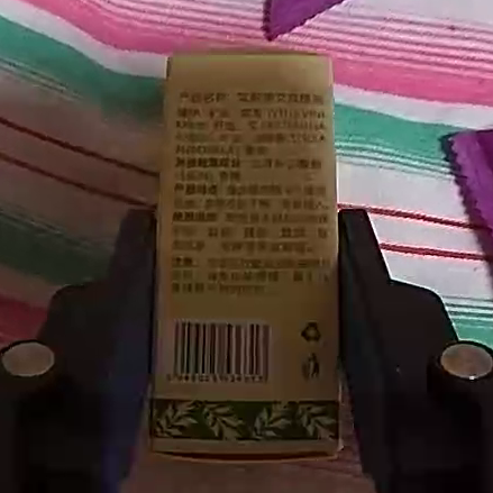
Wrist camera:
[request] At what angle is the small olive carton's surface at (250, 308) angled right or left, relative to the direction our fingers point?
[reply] left by 2 degrees
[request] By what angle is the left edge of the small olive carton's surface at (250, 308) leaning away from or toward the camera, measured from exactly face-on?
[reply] 0 degrees
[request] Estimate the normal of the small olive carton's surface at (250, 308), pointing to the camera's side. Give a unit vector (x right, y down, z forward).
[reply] [-0.01, -0.16, -0.99]
